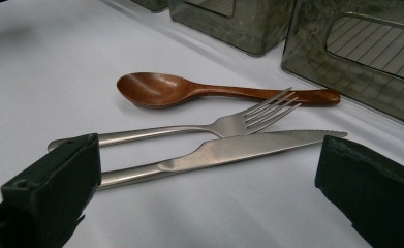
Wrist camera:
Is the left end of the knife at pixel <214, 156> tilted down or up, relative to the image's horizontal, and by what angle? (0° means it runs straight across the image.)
down by 13 deg

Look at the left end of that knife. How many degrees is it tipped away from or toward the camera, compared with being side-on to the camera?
toward by 9 deg

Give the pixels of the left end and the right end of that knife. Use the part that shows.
<97, 182> and <343, 126>

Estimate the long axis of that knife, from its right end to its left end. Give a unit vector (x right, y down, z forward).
[-0.97, 0.22, -0.09]

